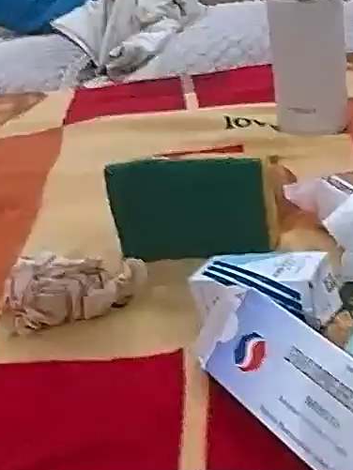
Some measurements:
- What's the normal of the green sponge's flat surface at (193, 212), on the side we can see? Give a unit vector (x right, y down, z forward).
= (-0.23, 0.48, -0.85)
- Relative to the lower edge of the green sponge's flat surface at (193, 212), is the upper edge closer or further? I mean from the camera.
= Closer
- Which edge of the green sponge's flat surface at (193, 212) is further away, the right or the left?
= Left
